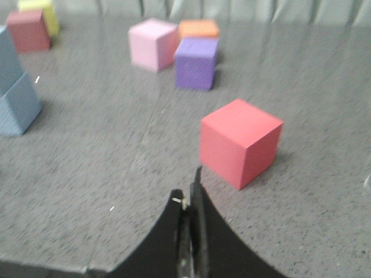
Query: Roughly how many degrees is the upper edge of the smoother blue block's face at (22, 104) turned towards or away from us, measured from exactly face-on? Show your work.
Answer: Normal (right, down, forward): (1.00, 0.03, -0.05)
Result: 0 degrees
